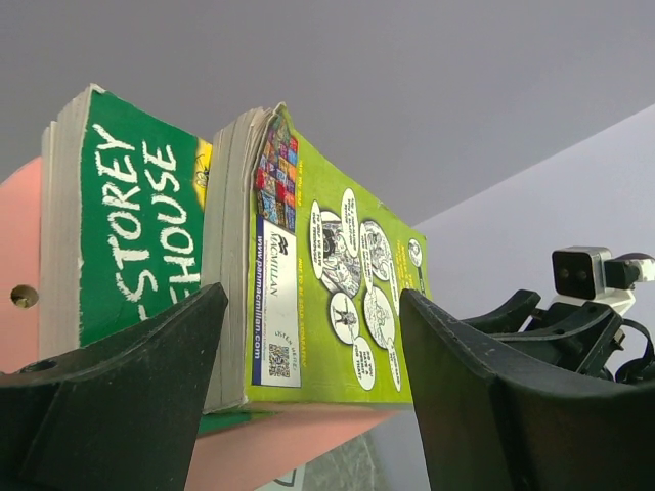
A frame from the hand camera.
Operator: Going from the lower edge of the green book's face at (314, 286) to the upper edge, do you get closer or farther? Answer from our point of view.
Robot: Farther.
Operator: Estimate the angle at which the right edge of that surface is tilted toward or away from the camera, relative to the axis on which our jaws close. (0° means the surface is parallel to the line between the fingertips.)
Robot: Away by 56 degrees.
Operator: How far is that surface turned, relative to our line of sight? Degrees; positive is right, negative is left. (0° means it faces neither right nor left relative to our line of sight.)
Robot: 56
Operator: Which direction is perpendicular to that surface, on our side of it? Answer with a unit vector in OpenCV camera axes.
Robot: (0.83, -0.26, -0.49)
